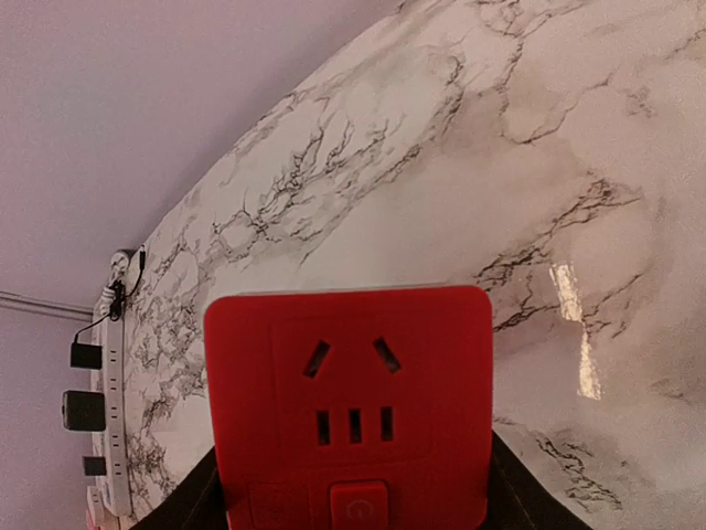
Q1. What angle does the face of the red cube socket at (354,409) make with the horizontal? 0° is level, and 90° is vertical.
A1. 47 degrees.

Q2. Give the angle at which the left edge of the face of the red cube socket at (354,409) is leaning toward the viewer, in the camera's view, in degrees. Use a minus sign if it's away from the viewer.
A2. 4

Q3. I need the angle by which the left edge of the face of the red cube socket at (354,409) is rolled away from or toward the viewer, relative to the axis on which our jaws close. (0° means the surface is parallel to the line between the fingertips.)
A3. Toward by 2 degrees.

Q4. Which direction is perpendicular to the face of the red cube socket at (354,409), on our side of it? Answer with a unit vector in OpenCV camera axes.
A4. x=0.06, y=-0.07, z=-1.00

